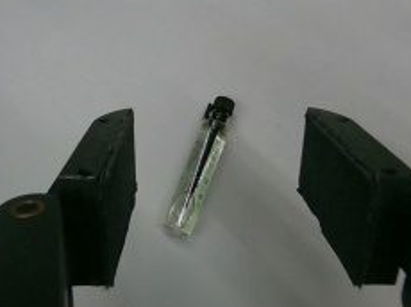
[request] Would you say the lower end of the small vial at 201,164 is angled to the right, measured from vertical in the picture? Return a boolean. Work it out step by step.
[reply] Ends: lower 176,233; upper 225,96
Result: False
